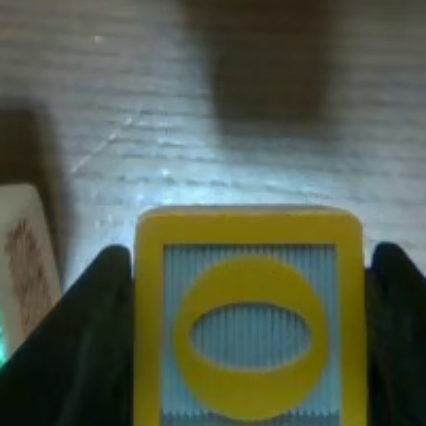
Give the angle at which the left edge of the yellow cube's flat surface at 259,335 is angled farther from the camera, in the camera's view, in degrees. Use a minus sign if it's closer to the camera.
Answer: 2
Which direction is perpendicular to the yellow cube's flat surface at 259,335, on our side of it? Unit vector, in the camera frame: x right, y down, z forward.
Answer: x=-0.10, y=-0.14, z=-0.98
